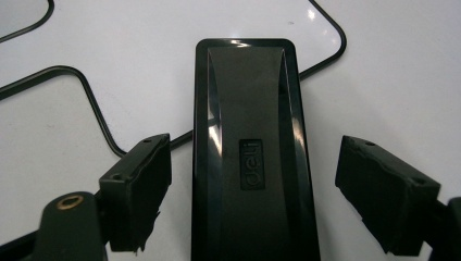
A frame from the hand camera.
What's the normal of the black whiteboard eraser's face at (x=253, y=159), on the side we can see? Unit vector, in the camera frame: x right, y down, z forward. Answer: (-0.01, -0.33, -0.95)
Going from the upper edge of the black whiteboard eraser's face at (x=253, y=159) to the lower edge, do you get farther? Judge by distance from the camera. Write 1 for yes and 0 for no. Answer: 0
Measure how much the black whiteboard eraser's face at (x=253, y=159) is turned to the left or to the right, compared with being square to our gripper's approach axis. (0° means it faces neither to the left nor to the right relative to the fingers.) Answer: Left by 2 degrees
